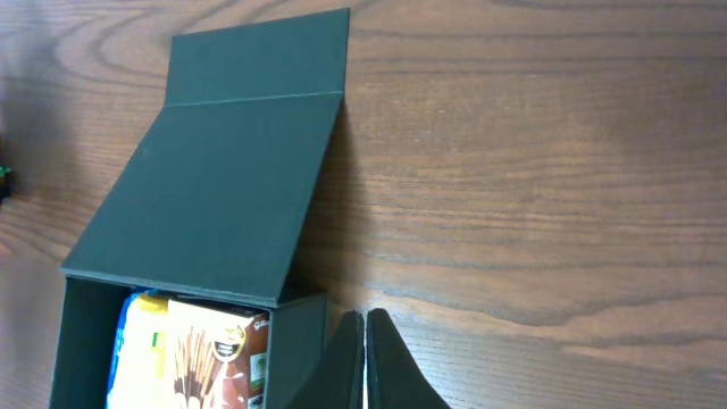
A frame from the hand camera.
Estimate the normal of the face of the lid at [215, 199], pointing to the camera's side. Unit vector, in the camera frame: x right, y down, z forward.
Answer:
x=-0.26, y=-0.52, z=-0.81
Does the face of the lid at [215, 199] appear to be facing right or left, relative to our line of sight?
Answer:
Left
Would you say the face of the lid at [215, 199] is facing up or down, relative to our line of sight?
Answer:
Up
